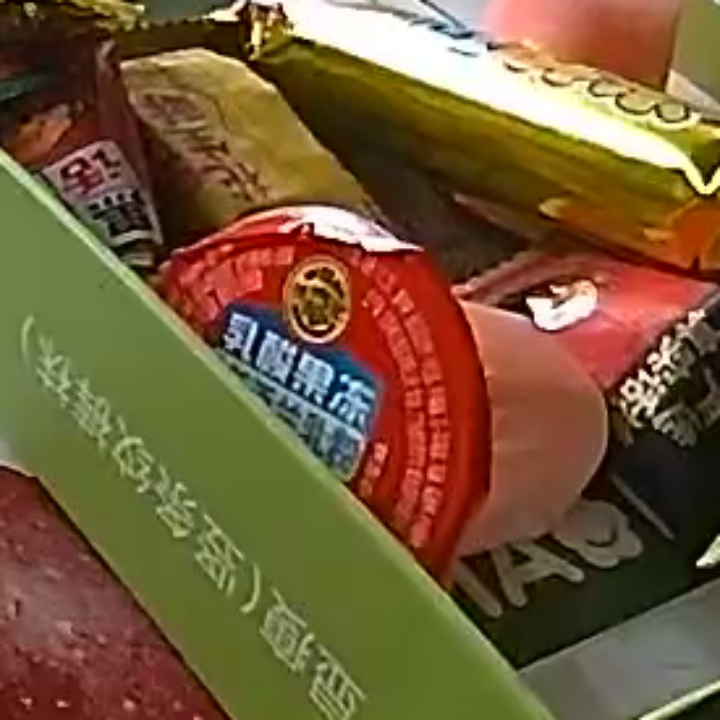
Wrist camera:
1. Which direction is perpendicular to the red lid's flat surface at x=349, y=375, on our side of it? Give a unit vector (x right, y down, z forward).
[-0.61, -0.02, -0.79]
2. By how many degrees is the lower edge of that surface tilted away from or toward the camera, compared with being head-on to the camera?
Toward by 1°.
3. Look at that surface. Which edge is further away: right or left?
Left.
